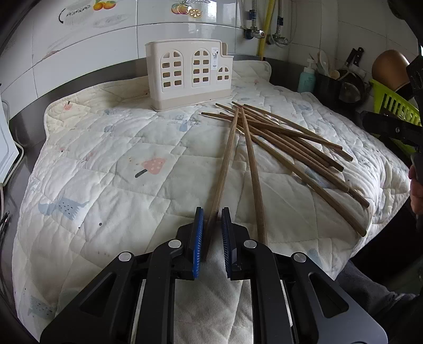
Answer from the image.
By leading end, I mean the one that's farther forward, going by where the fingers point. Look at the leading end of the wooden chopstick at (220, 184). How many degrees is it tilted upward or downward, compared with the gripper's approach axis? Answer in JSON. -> {"direction": "up", "degrees": 28}
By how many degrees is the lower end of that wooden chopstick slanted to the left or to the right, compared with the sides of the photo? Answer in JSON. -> {"direction": "left", "degrees": 13}
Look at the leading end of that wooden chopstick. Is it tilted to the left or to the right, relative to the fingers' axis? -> Right
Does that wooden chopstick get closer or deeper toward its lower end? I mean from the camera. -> Closer
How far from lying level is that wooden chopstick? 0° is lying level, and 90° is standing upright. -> 2°
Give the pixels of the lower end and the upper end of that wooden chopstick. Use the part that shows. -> (201, 260) and (237, 108)
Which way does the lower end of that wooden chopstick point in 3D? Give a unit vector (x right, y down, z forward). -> [-0.21, 0.68, -0.70]
